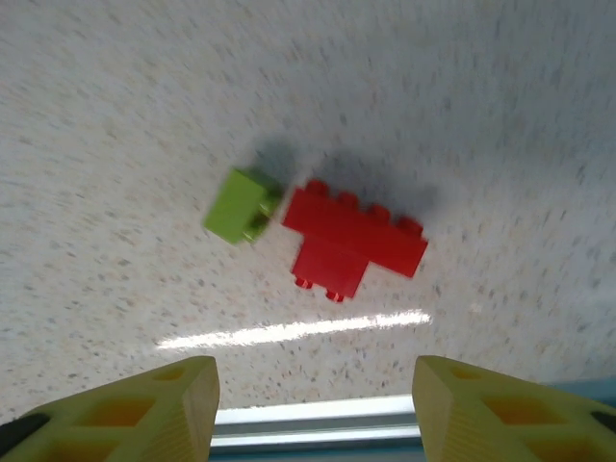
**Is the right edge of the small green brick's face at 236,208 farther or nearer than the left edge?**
Nearer

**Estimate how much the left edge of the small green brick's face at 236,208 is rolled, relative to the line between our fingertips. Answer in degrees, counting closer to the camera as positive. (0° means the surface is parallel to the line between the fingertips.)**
-8

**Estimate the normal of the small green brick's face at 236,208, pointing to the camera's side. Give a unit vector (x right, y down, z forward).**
[-0.15, 0.14, -0.98]

